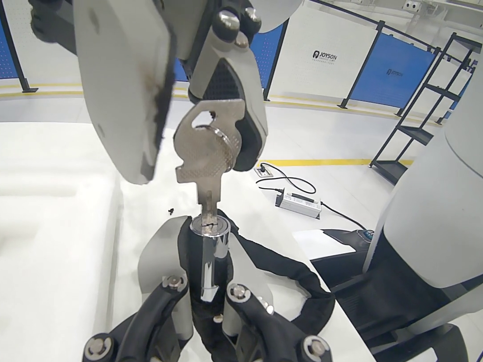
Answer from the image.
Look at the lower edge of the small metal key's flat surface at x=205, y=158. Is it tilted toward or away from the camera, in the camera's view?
Away.
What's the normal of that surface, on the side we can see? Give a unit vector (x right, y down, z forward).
[0.19, 0.52, -0.83]
